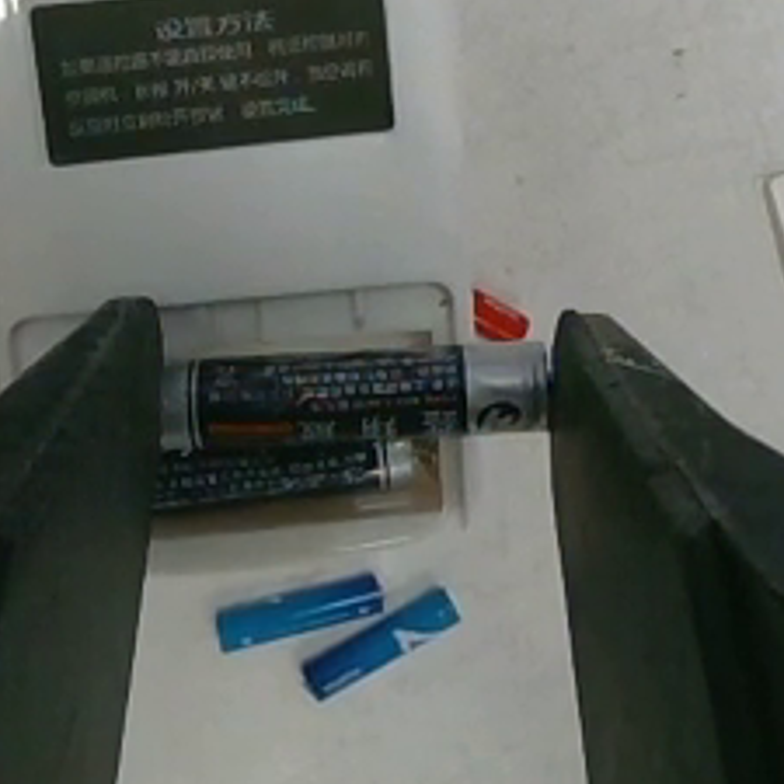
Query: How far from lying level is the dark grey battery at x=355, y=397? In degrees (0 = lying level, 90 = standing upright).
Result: 9 deg
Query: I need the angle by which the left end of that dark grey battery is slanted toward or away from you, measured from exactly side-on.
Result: 0 deg
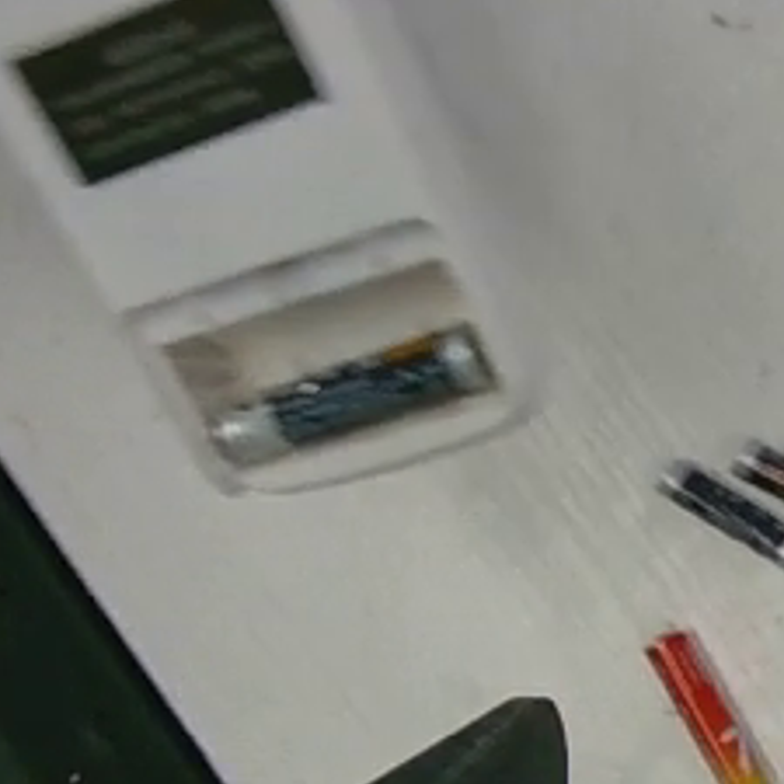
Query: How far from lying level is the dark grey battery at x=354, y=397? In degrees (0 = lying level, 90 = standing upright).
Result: 1 deg
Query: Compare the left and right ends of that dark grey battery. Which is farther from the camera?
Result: left
